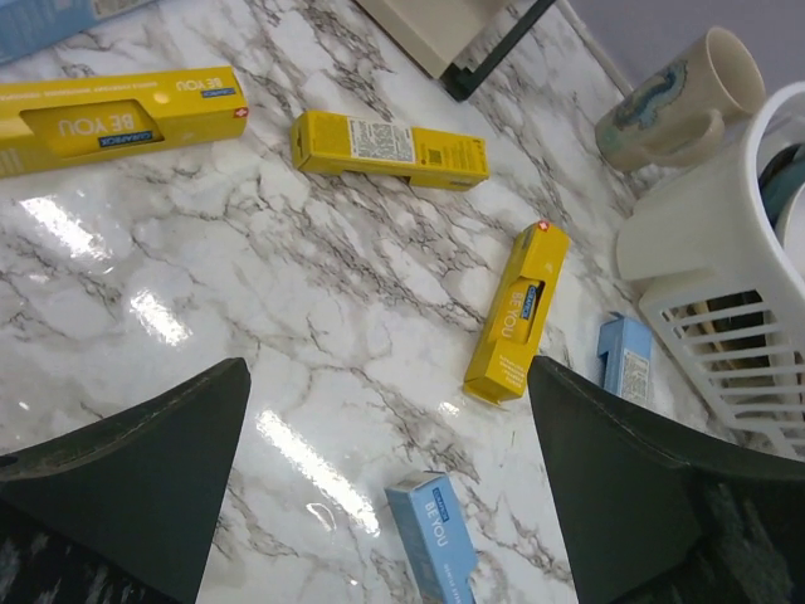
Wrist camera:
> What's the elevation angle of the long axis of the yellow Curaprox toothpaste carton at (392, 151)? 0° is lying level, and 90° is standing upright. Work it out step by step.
Ends: right (489, 169); left (291, 134)
Axis, left to right (right, down, forward): [0.89, 0.02, 0.45]
Up: [0.45, -0.25, -0.86]
Result: 0°
